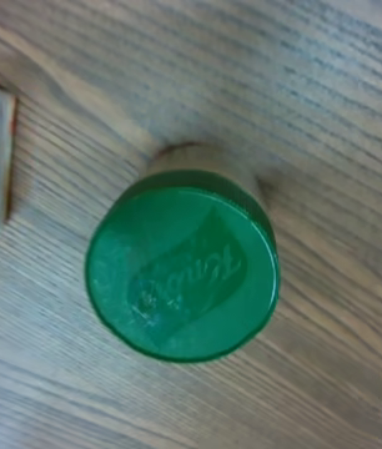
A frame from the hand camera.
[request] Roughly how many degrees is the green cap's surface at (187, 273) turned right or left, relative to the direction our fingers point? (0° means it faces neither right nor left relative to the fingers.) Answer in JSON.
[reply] {"direction": "left", "degrees": 2}
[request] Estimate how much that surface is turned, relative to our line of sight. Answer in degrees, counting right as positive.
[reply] -4
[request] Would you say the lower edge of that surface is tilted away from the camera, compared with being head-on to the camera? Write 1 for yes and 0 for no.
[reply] 1
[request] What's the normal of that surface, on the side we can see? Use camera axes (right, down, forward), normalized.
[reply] (-0.06, 0.29, -0.95)
